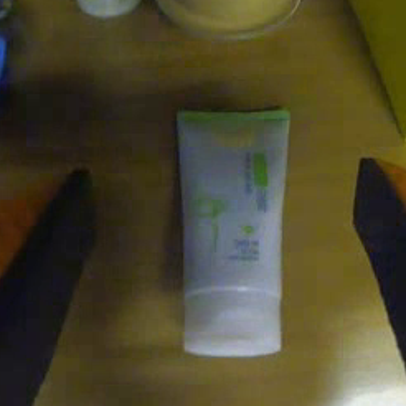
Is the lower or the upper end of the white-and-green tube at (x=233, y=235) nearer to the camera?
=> Lower
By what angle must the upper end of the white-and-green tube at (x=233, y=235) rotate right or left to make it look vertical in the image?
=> Turn it 1° left
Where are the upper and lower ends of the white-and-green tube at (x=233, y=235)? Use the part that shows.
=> (x=235, y=109) and (x=231, y=357)
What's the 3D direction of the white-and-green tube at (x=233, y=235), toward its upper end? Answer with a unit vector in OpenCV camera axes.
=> x=0.05, y=-0.90, z=0.43
